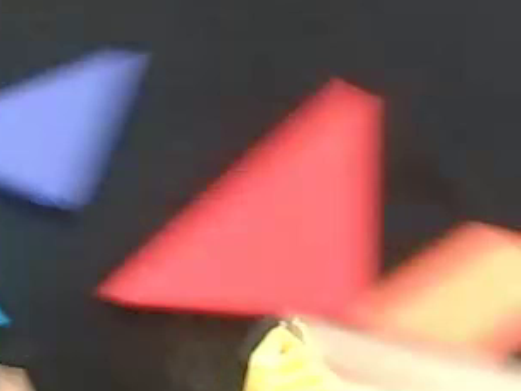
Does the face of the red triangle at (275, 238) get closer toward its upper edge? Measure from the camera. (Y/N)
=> N
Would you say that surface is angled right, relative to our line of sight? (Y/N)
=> Y
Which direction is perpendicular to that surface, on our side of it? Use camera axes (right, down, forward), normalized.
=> [0.44, -0.26, -0.86]
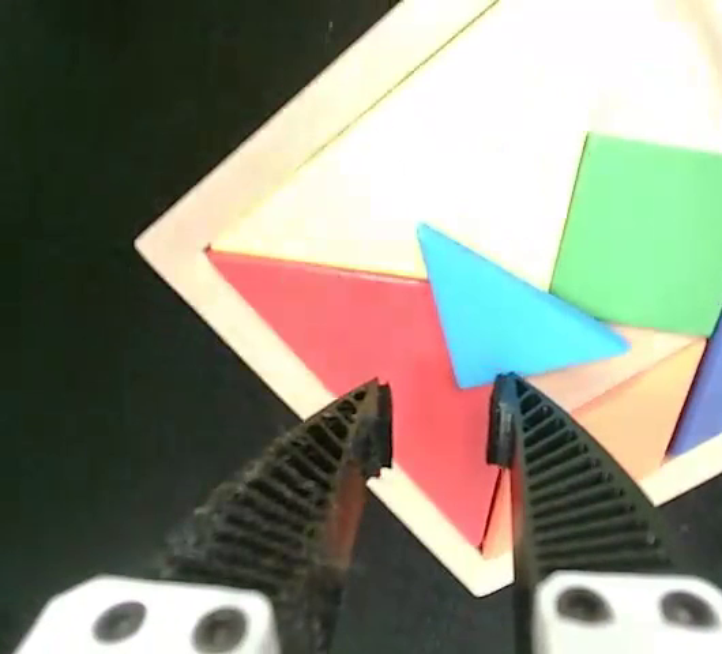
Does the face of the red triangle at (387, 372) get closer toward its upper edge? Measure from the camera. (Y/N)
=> Y
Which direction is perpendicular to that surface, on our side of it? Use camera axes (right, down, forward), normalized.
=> [-0.11, 0.44, -0.89]
